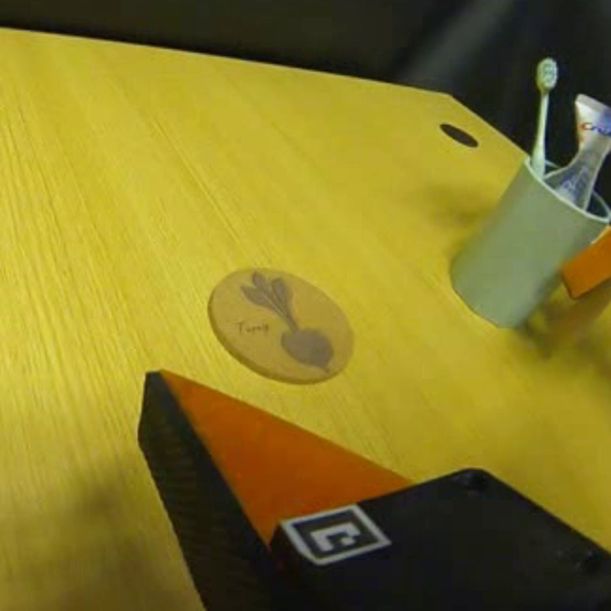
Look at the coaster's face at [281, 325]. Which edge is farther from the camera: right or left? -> The right edge.
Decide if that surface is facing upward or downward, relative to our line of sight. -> Upward.
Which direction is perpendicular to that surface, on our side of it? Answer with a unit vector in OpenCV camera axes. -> [0.50, -0.65, -0.58]
